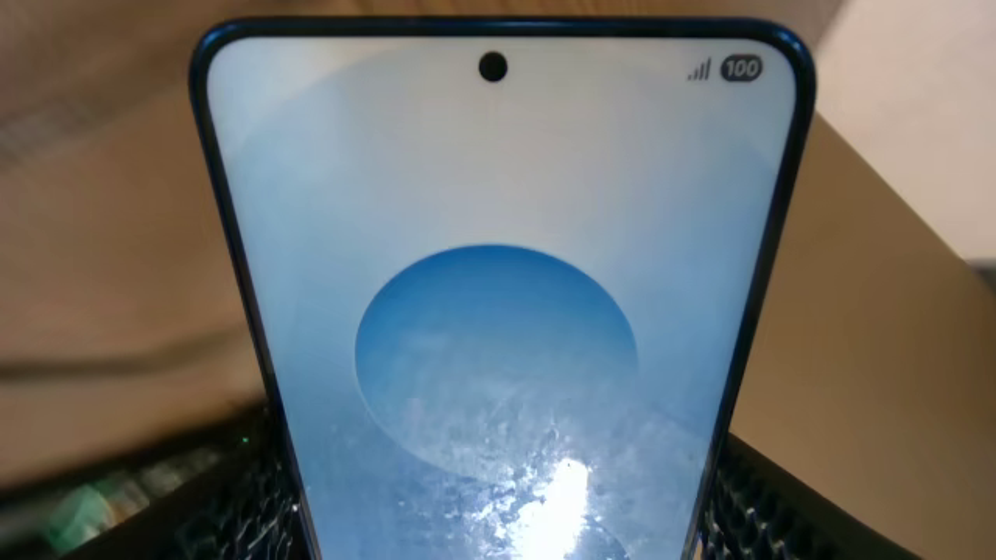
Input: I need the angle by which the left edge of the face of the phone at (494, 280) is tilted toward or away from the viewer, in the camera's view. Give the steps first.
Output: Normal (right, down, forward): x=-0.04, y=0.42, z=-0.91
Result: Away by 3 degrees
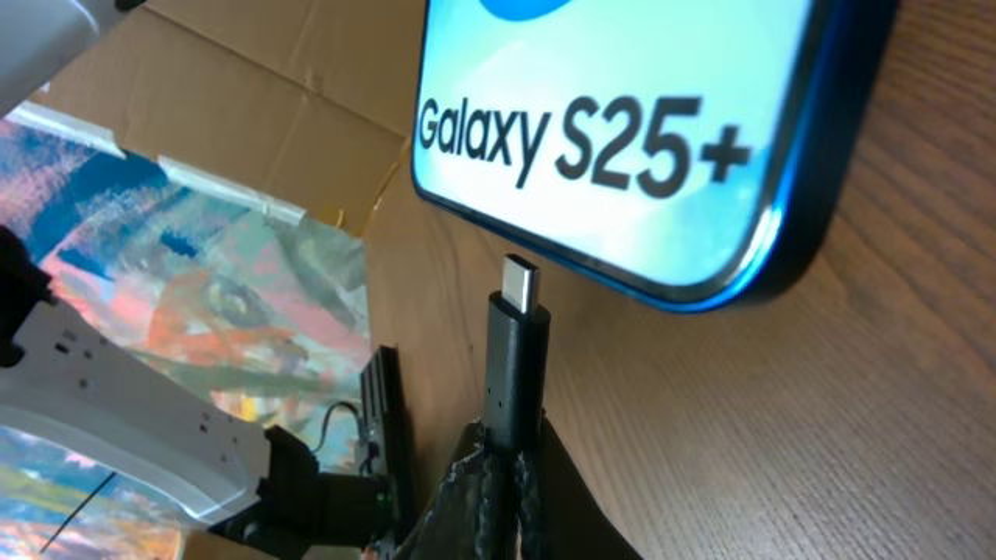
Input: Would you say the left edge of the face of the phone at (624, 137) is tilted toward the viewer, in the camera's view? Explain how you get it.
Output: Normal (right, down, forward): x=-0.80, y=-0.01, z=-0.60
Result: No
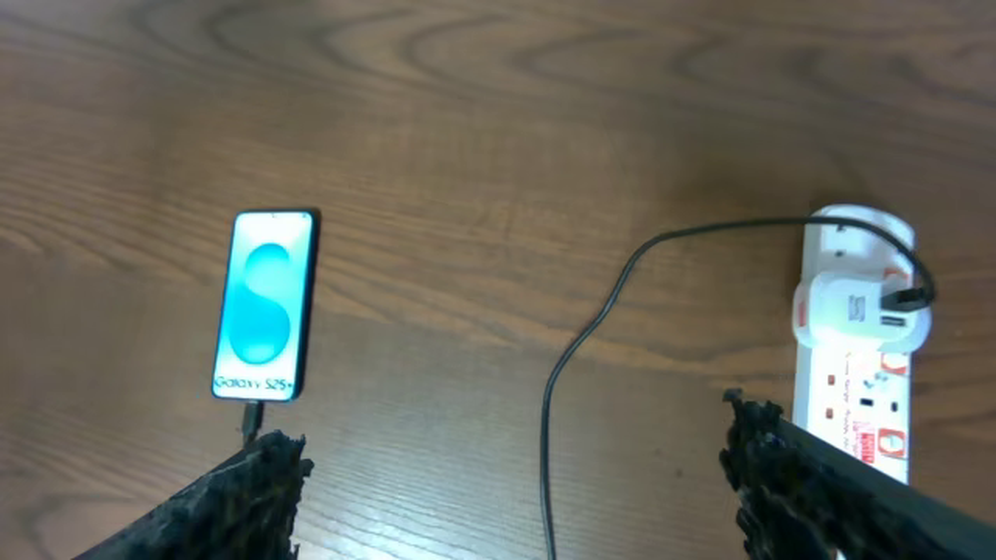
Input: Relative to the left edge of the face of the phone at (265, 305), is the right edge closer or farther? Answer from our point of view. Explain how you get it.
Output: Normal (right, down, forward): x=-0.14, y=-0.19, z=-0.97
Result: Closer
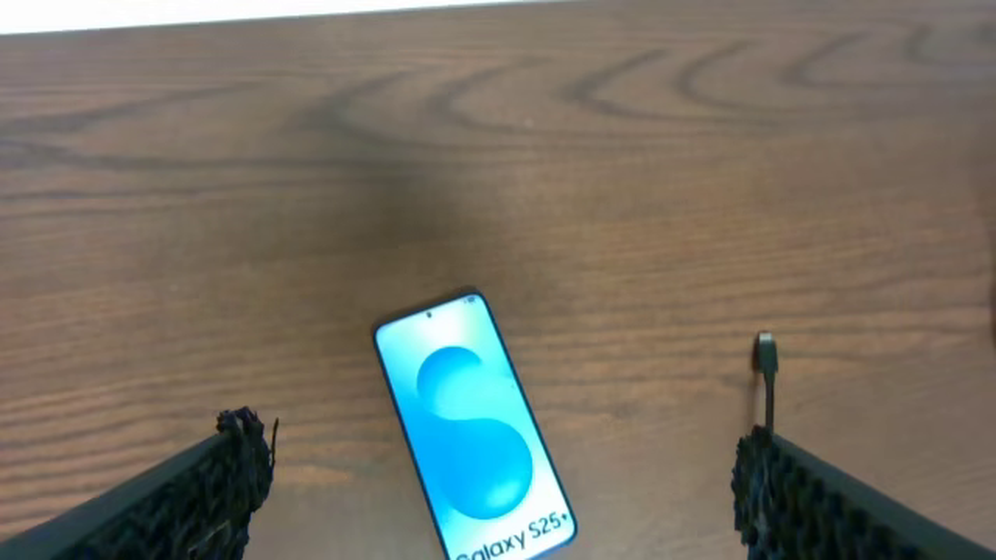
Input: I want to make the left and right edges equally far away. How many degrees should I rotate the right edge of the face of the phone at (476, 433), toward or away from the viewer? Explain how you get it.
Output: Normal (right, down, forward): x=0.09, y=-0.32, z=-0.94
Result: Turn it toward the viewer by 3 degrees
